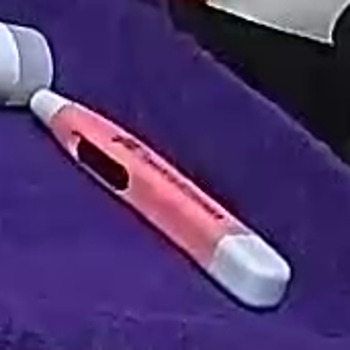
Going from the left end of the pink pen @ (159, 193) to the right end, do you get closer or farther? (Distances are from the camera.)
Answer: closer
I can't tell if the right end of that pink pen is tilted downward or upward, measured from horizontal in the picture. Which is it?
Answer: down
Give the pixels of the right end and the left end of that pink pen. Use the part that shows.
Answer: (281, 299) and (31, 93)
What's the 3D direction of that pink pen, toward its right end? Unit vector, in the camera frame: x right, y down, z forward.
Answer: x=0.65, y=0.49, z=-0.58
